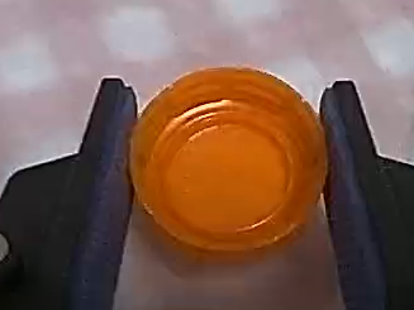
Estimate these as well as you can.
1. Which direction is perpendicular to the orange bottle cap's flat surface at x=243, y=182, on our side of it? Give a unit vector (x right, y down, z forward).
x=-0.03, y=-0.15, z=-0.99
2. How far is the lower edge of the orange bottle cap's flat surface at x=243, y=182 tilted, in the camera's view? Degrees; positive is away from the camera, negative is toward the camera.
-6
